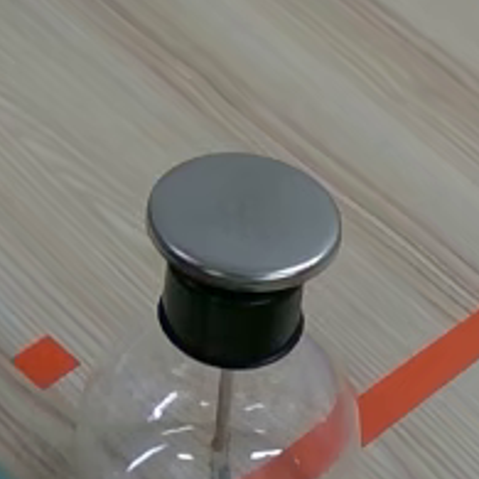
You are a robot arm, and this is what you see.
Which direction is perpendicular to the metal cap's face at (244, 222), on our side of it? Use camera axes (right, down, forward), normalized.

x=0.12, y=-0.69, z=-0.71

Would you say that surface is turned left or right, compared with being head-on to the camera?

right

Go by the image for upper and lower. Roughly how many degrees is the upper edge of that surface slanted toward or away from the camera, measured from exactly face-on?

45° away

